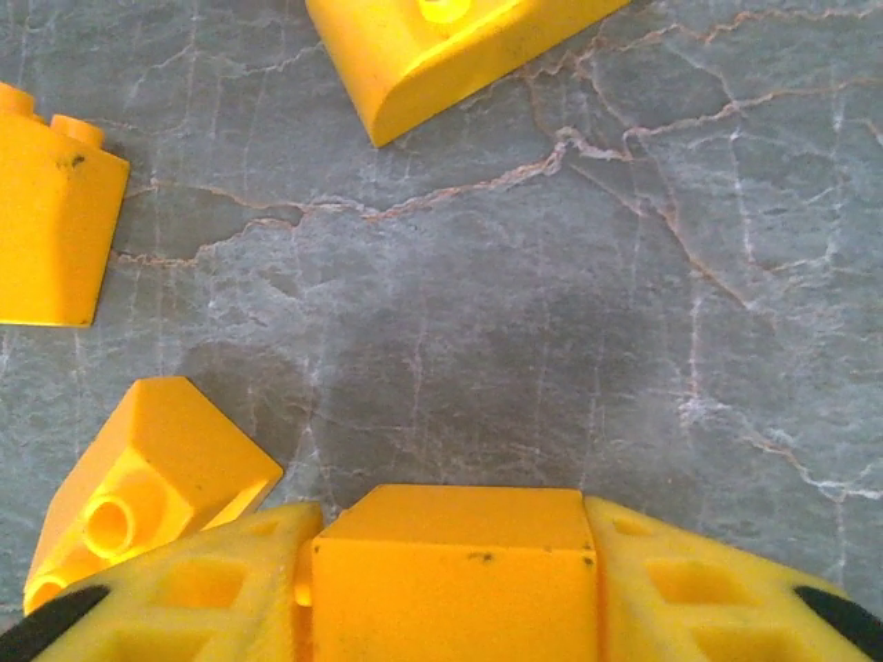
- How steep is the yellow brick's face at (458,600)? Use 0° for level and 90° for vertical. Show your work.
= Normal (right, down, forward): x=-0.14, y=-0.08, z=-0.99
Up: x=-0.21, y=-0.03, z=-0.98
Result: 5°
